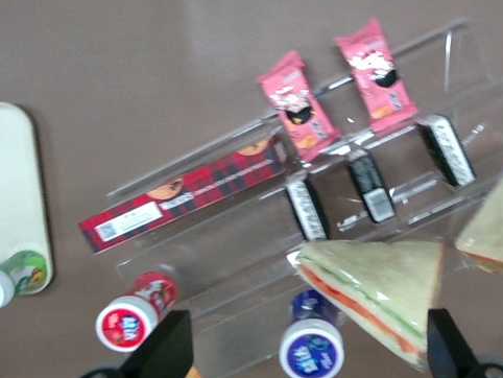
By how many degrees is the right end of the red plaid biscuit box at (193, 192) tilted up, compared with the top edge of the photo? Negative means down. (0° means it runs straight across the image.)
24
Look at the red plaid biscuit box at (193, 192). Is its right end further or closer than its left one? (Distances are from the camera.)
closer
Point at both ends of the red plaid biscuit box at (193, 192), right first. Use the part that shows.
(284, 151) and (86, 239)
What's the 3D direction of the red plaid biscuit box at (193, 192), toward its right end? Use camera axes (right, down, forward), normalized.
x=0.88, y=-0.40, z=-0.25
